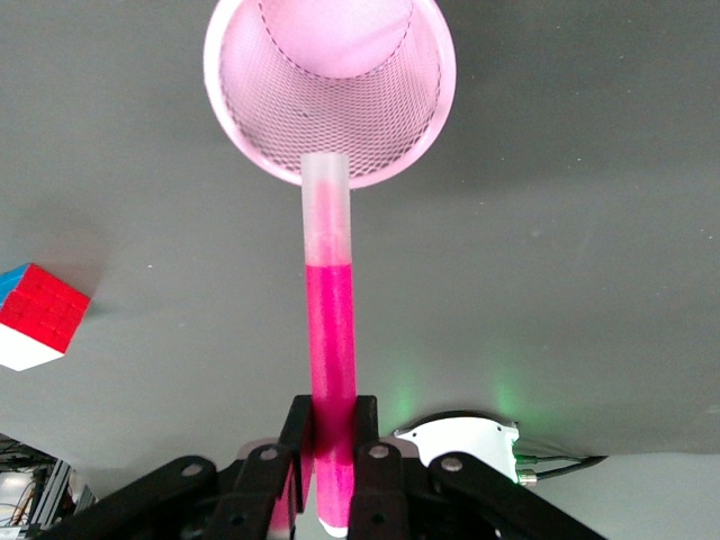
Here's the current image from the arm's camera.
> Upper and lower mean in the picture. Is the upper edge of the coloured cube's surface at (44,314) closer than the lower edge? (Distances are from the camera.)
No.
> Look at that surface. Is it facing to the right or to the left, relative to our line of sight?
To the right.
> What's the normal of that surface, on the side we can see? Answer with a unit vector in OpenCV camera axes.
[0.88, -0.32, -0.36]
